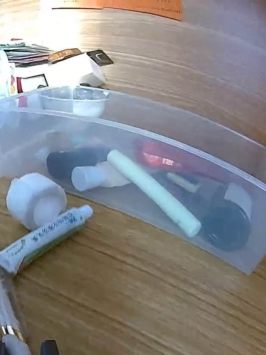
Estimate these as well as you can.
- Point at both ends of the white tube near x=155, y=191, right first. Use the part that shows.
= x=197, y=232 and x=109, y=153
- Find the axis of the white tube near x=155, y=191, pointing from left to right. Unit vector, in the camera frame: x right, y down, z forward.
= x=0.77, y=0.63, z=0.05
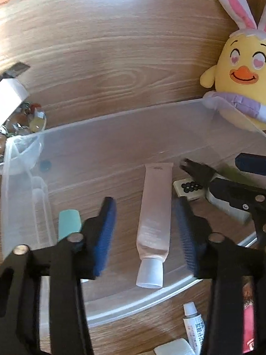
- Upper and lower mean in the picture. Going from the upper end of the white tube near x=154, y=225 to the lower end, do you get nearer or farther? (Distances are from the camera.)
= nearer
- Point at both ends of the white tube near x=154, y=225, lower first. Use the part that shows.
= x=149, y=288 and x=159, y=162
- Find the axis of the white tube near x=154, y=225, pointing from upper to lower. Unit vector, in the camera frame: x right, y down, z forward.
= x=-0.14, y=0.71, z=-0.69
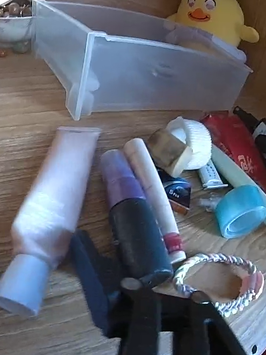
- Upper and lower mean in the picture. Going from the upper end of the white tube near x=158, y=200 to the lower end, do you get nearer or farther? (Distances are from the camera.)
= nearer
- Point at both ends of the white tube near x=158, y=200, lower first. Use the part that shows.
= x=180, y=261 and x=130, y=140
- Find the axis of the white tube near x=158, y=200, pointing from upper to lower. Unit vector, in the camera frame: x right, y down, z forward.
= x=0.37, y=0.81, z=-0.46
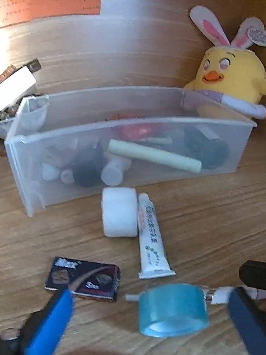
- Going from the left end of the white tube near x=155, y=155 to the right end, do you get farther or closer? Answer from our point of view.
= farther
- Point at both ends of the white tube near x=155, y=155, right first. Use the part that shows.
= x=201, y=168 and x=108, y=144
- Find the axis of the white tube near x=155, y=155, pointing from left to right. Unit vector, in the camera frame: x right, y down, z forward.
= x=0.84, y=0.14, z=0.52
